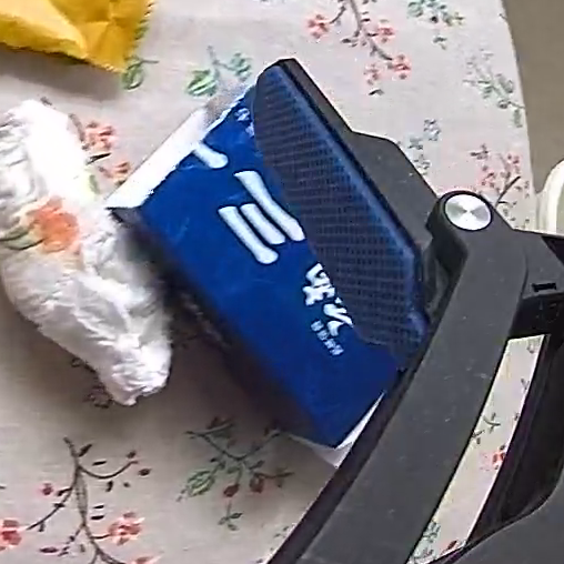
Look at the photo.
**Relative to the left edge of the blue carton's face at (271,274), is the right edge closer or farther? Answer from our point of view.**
Farther.

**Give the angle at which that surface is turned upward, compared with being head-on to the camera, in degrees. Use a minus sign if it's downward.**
6

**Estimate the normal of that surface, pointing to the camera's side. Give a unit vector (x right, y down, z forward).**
x=0.53, y=-0.08, z=-0.85

